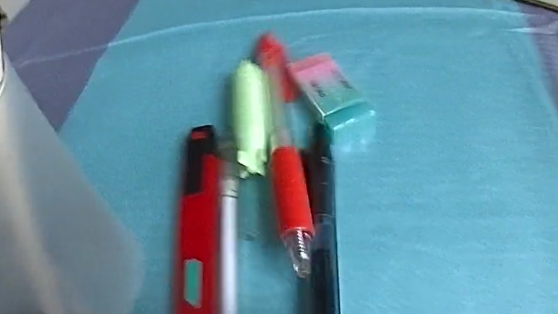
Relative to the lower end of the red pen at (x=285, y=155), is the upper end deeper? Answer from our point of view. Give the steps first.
Ends: upper (x=269, y=33); lower (x=303, y=277)
Axis, lower to upper (right, down, forward): x=-0.10, y=-0.74, z=0.67
Result: Yep.
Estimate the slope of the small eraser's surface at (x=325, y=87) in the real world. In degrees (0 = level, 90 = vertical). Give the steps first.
Normal (right, down, forward): x=-0.17, y=-0.64, z=-0.74
Up: x=-0.20, y=-0.62, z=-0.75
Result: 2°.
